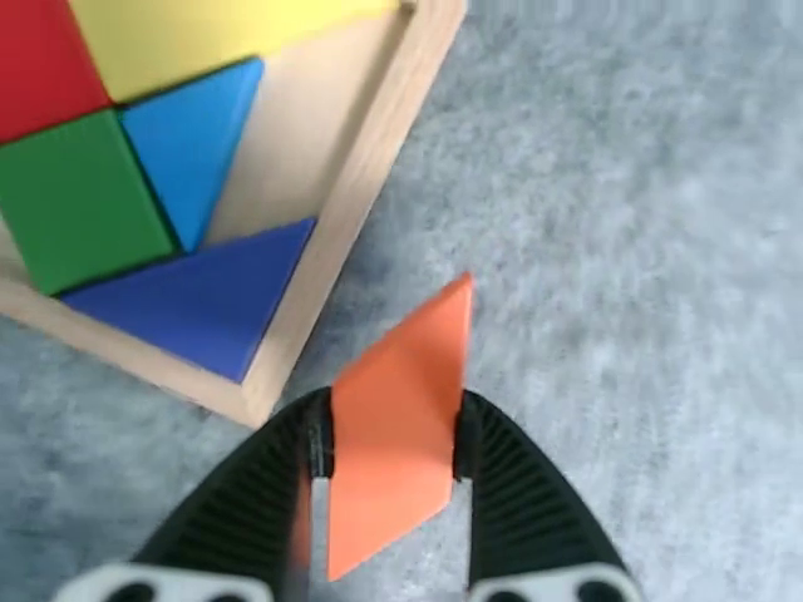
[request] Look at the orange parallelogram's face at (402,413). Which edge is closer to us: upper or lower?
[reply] upper
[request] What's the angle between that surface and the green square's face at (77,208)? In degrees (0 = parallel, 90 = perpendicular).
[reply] 10 deg
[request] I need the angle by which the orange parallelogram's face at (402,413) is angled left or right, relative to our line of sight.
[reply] 2 deg right
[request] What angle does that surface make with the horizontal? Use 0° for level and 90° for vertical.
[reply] 10 deg
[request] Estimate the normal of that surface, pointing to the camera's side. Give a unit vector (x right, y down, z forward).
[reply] x=0.03, y=0.39, z=-0.92
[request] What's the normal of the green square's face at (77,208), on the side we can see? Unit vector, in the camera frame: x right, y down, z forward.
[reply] x=-0.03, y=0.24, z=-0.97
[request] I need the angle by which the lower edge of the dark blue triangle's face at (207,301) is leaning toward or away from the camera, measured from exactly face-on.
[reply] 15 deg away
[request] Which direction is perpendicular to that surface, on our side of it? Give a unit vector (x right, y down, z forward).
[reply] x=-0.01, y=0.25, z=-0.97
